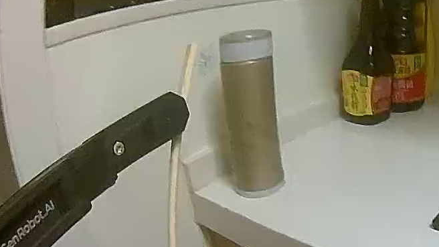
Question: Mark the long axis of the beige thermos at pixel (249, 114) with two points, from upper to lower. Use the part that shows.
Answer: (245, 30) and (260, 196)

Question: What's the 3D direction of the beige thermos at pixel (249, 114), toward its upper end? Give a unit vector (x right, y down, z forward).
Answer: (-0.15, -0.94, -0.30)

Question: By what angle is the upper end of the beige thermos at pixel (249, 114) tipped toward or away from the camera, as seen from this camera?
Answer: 18 deg toward

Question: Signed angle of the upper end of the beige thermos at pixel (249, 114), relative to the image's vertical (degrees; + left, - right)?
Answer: 5

